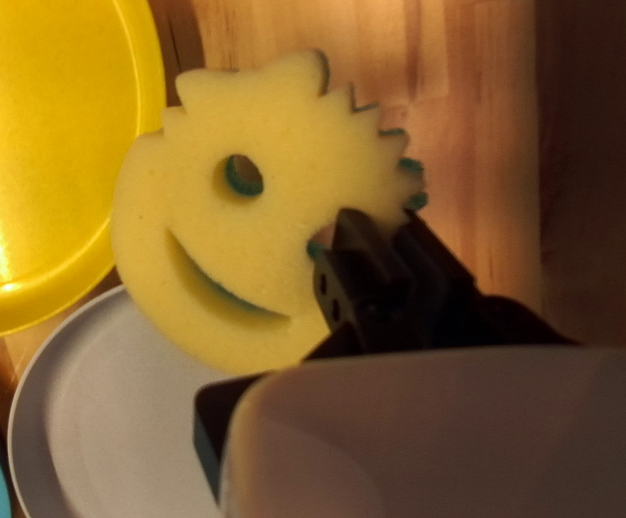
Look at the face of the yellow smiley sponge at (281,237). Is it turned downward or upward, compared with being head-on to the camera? downward
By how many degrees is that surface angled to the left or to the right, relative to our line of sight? to the left by 5°
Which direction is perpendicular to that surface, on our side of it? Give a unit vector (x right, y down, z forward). [-0.04, 0.28, -0.96]
